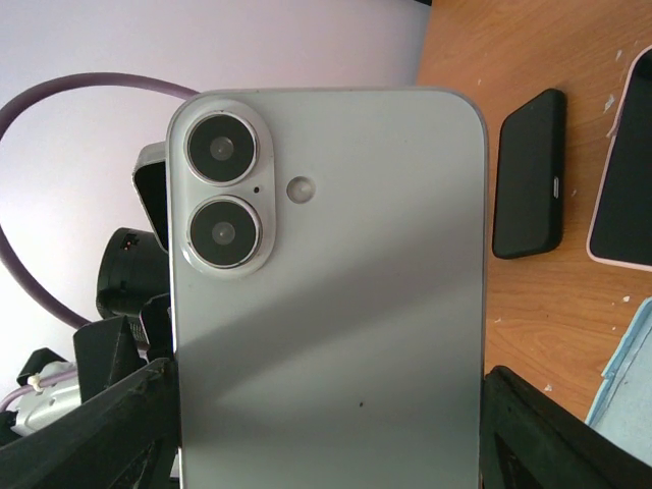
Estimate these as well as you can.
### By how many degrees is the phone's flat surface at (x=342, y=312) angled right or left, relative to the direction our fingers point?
Right by 5 degrees.

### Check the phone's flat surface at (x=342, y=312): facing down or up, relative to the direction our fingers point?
Up.

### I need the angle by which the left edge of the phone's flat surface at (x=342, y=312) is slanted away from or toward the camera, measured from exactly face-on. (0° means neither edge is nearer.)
Toward the camera by 6 degrees.

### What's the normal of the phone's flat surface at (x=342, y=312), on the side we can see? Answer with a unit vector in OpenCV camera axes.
[0.06, 0.06, -1.00]

